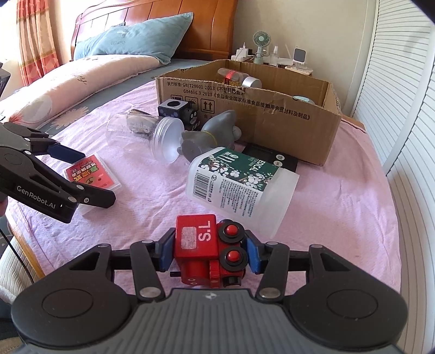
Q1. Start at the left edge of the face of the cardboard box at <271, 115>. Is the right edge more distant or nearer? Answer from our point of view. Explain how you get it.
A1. Normal (right, down, forward): x=-0.43, y=0.58, z=-0.69
Result: Nearer

